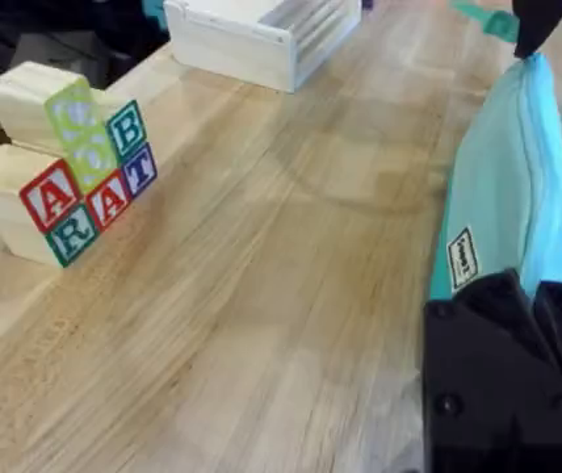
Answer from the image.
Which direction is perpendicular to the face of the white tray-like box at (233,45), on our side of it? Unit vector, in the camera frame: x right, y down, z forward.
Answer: [-0.42, 0.69, -0.59]
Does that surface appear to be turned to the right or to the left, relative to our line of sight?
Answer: left
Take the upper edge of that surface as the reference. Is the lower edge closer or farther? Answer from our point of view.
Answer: farther
